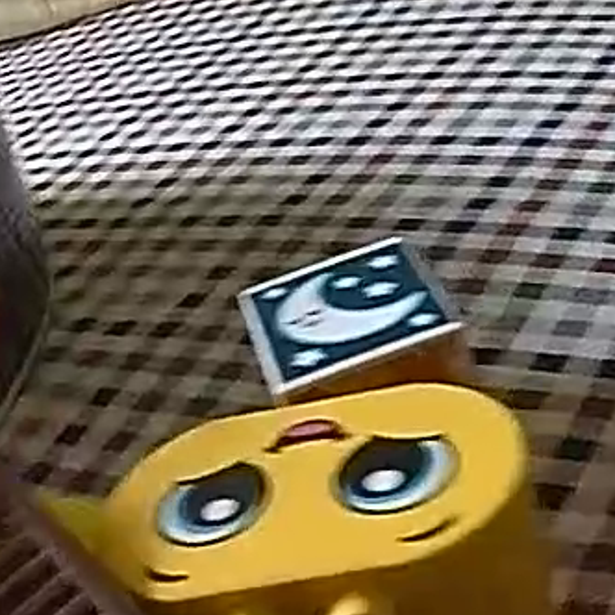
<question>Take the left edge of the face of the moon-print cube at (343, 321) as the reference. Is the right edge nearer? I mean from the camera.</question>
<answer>Yep.</answer>
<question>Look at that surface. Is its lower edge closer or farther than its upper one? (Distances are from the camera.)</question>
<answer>Closer.</answer>
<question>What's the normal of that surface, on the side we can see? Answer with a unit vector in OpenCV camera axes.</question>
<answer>[-0.27, -0.83, -0.48]</answer>
